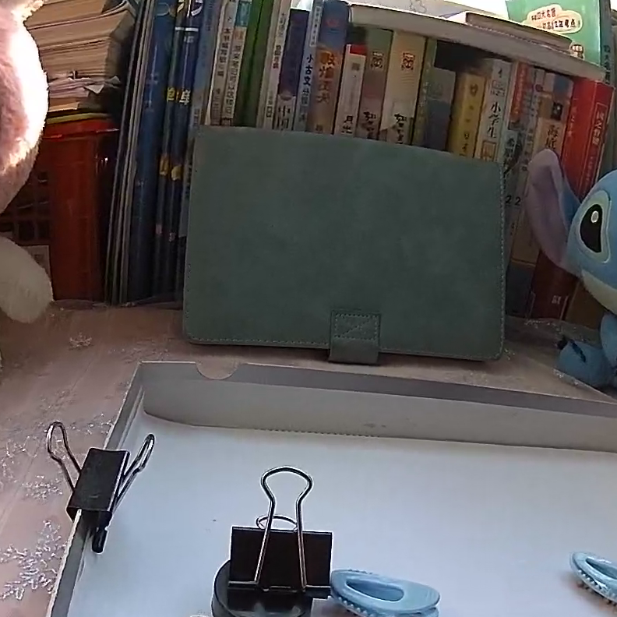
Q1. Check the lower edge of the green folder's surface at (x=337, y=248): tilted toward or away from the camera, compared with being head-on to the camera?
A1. toward

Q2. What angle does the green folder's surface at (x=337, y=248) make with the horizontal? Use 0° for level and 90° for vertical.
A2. 60 deg

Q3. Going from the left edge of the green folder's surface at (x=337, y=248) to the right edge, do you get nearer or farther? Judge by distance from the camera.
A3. farther

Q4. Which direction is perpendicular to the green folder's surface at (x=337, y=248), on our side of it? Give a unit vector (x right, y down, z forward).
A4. x=0.17, y=-0.14, z=-0.98

